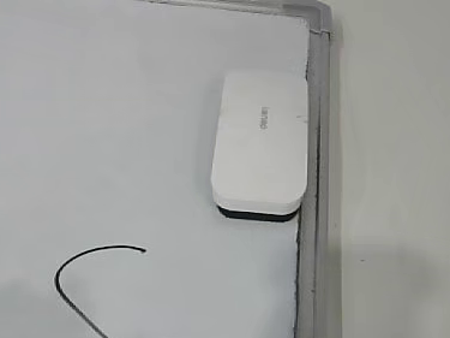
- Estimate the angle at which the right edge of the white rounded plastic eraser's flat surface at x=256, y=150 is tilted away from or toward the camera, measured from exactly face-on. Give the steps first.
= Normal (right, down, forward): (0.00, -0.69, -0.72)
Result: 3° away.
